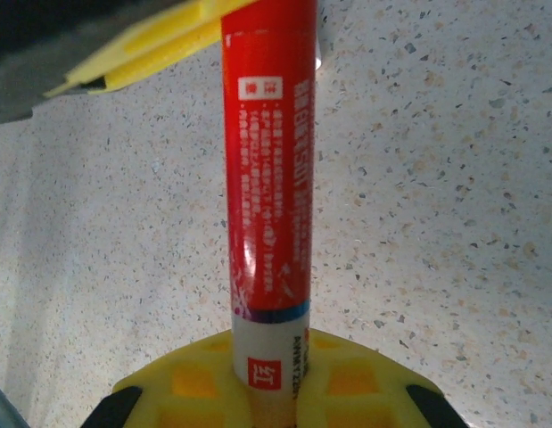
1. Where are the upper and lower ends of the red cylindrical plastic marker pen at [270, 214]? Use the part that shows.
[268, 0] and [273, 427]
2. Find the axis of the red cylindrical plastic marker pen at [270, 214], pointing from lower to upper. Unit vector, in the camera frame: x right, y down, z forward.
[-0.01, -0.97, -0.26]
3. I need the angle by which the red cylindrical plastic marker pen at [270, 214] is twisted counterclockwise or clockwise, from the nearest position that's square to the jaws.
0°
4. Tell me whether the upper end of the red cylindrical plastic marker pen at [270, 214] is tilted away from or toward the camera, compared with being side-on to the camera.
Toward the camera
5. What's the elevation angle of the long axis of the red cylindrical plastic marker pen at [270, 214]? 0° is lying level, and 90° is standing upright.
13°
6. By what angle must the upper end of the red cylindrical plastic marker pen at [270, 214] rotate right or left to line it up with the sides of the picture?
Turn it 1° right
